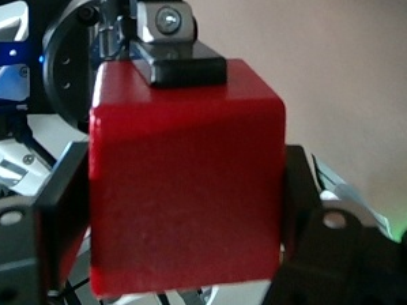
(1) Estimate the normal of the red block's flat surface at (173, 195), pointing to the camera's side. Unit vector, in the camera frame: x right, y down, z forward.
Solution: x=0.08, y=0.44, z=-0.90
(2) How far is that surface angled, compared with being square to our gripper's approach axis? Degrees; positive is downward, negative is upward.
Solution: 1
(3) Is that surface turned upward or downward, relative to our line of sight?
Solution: down
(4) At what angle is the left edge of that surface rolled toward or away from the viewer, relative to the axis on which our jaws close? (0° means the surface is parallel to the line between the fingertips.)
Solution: toward by 6 degrees
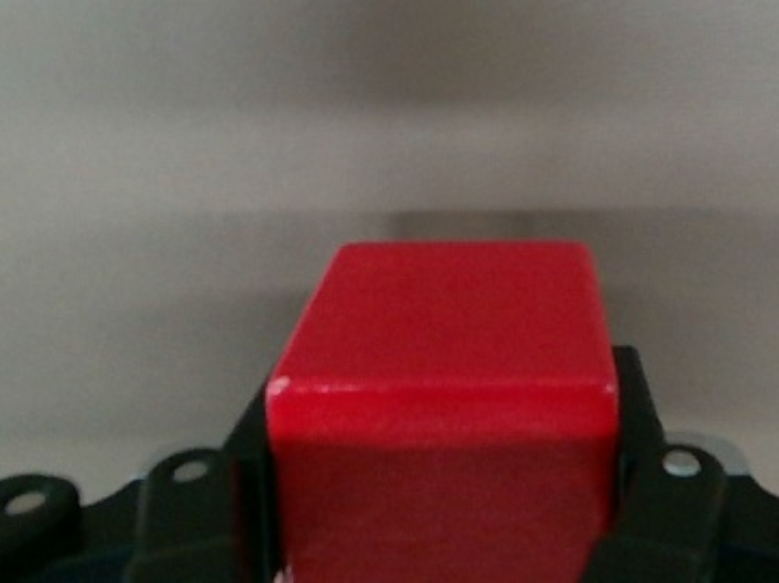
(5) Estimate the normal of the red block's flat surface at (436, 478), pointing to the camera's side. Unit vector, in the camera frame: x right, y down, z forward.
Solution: x=-0.12, y=0.46, z=-0.88
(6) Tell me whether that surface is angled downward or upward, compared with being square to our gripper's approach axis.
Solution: down
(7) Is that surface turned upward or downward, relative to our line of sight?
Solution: down
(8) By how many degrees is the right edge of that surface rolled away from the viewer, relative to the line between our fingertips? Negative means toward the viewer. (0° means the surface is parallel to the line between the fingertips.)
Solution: 0
